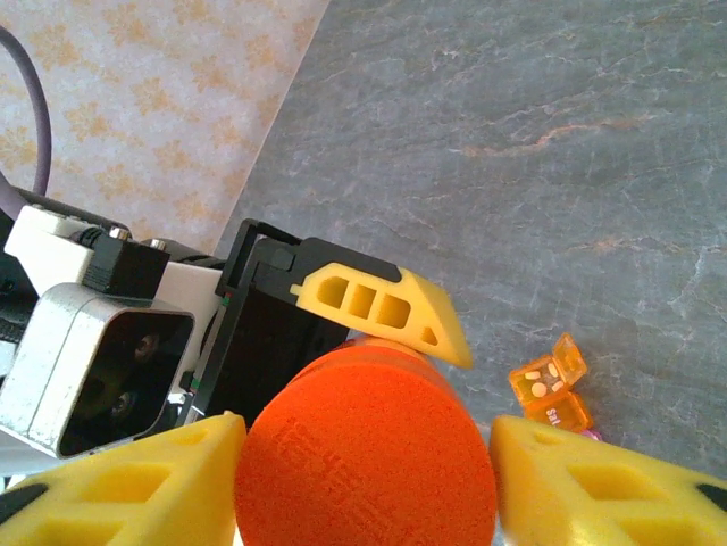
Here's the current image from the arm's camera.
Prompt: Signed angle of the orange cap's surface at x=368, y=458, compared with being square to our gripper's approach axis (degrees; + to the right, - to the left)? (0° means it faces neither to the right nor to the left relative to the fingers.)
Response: -2

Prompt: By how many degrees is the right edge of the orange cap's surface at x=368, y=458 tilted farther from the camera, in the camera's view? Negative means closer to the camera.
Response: -2

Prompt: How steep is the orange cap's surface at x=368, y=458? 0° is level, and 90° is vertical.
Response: 40 degrees

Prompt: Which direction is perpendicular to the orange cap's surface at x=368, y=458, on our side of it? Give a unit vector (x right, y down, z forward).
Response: [-0.05, -0.07, -1.00]

